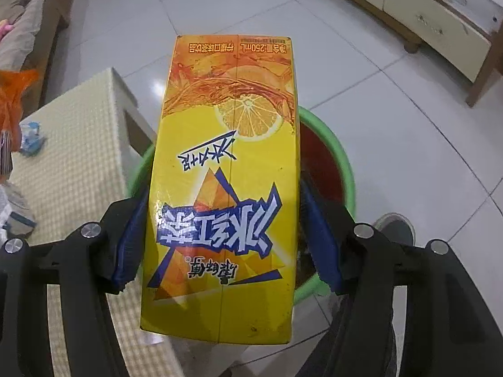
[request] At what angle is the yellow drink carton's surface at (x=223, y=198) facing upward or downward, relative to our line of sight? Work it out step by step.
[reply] Normal (right, down, forward): (0.01, -0.18, -0.98)
Result: Upward by 8°
